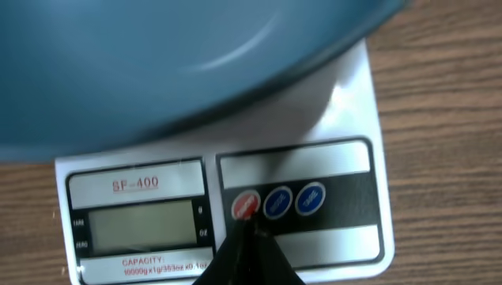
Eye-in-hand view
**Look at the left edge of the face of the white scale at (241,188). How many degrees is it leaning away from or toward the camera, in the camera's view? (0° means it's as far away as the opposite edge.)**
away by 7°

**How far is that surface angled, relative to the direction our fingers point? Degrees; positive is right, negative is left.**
-5

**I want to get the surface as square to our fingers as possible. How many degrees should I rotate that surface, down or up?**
turn it down by 26°

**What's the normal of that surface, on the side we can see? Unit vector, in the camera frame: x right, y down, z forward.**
x=-0.09, y=-0.01, z=-1.00

